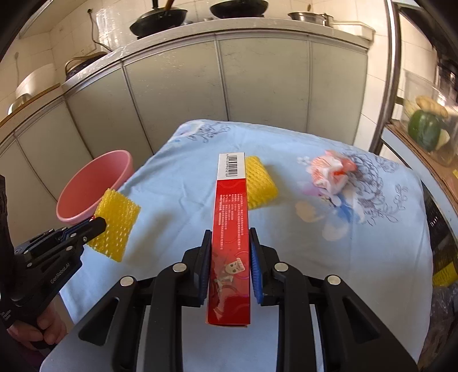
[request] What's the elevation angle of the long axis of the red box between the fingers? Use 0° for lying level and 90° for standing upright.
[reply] 3°
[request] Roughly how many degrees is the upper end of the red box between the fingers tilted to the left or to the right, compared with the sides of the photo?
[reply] right by 1°
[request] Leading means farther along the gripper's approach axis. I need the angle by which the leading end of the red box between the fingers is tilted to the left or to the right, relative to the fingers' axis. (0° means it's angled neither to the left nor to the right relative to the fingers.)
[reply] right by 1°
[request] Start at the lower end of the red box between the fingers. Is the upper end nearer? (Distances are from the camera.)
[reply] no
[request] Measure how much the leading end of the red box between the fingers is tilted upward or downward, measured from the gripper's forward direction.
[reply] up by 35°
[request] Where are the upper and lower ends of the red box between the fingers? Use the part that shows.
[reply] (x=231, y=152) and (x=228, y=326)
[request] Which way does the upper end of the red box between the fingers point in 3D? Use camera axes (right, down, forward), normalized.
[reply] (0.02, -0.75, 0.66)
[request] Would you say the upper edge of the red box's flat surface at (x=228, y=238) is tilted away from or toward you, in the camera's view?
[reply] away
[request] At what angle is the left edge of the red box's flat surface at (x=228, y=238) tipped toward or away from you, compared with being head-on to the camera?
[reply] away by 8°
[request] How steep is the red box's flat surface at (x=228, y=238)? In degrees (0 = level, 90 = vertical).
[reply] 3°
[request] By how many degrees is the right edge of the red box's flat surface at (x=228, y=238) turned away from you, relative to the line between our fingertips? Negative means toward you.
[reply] -7
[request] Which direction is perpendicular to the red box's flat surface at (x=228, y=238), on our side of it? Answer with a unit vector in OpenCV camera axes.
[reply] (-0.12, -0.65, -0.75)
